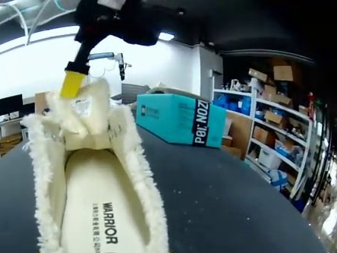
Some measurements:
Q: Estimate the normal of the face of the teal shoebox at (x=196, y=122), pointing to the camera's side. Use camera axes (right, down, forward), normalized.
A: [0.45, 0.18, -0.88]
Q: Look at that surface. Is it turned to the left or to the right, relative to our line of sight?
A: Right.
